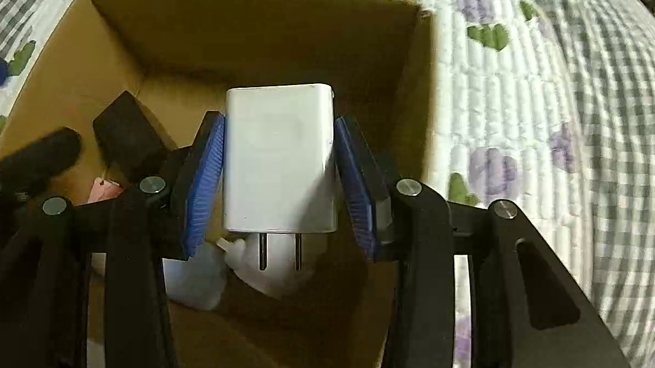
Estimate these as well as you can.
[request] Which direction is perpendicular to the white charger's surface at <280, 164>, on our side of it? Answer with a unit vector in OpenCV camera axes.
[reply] x=0.06, y=0.02, z=-1.00
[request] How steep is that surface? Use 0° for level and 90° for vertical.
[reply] 14°
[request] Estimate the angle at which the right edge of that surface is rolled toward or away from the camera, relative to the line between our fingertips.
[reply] 4° toward
